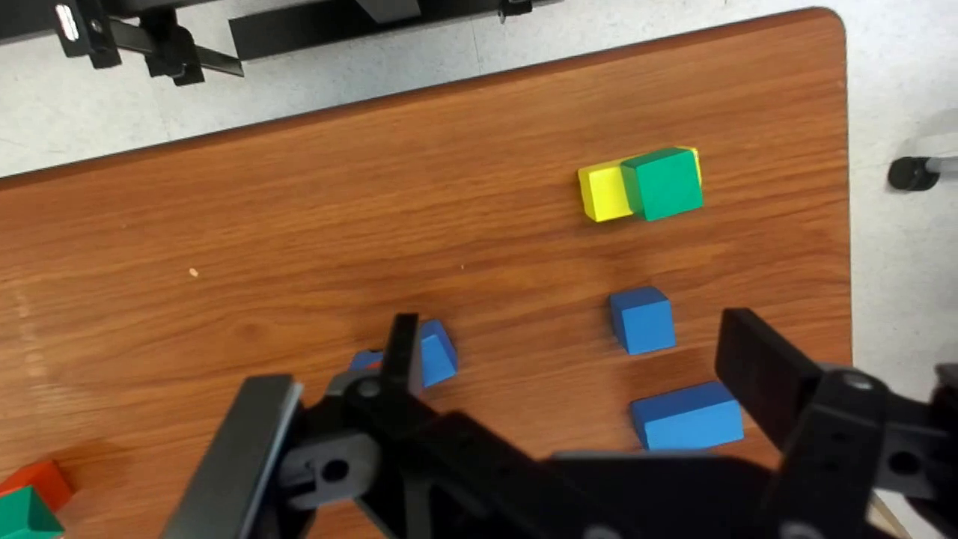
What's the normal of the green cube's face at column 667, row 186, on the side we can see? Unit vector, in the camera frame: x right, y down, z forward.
[-0.08, 0.23, -0.97]
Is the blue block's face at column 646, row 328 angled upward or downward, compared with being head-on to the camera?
Down.
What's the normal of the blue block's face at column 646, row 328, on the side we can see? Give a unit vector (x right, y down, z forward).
[-0.03, 0.21, -0.98]
